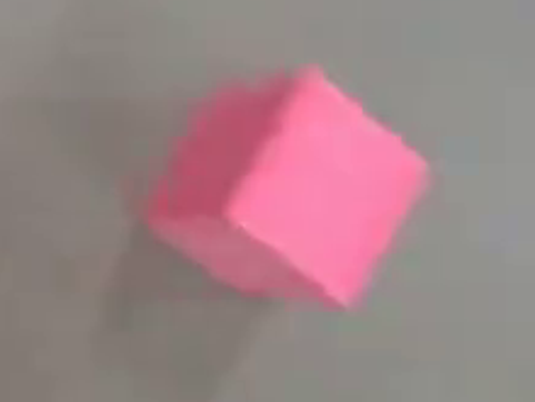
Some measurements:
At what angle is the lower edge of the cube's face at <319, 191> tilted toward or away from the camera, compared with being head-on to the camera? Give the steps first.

Normal (right, down, forward): (0.61, -0.02, -0.79)
Result: 2° toward the camera

